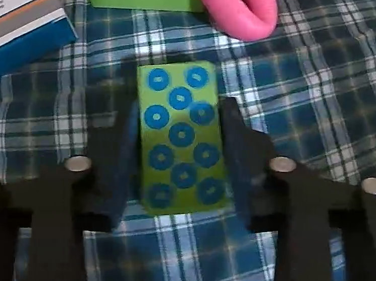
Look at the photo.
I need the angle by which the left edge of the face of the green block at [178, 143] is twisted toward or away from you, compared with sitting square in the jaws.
2 deg away from me.
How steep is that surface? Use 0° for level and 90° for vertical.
6 deg.
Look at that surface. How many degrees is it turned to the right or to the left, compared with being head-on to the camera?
1 deg to the left.
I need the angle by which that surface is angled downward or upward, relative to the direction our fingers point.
44 deg upward.
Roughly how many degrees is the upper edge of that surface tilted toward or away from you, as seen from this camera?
7 deg away from me.
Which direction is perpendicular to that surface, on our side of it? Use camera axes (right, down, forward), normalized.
(0.01, -0.13, -0.99)
